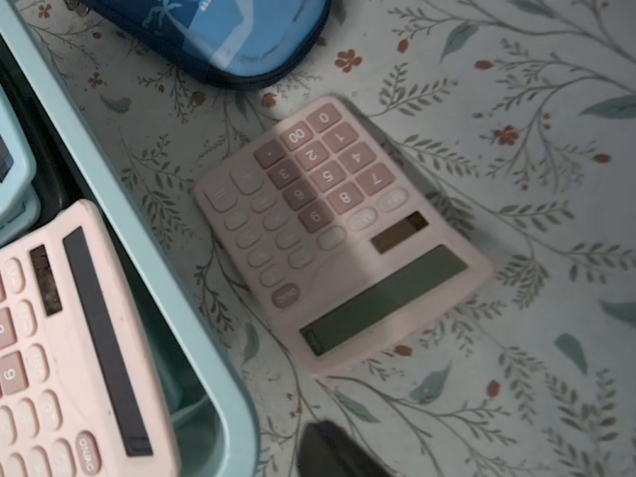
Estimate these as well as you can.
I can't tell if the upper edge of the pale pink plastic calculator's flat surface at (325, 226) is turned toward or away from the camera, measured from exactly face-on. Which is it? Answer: Away
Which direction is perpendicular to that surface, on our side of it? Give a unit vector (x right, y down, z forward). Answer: [0.10, -0.19, -0.98]
